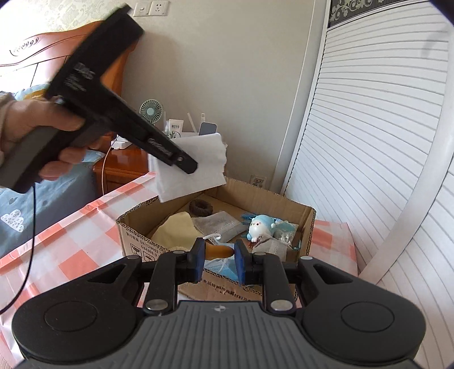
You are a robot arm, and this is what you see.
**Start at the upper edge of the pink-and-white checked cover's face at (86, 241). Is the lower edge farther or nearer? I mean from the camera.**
Nearer.

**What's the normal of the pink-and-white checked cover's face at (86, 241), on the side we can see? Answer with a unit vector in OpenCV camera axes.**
[0.19, -0.85, -0.48]

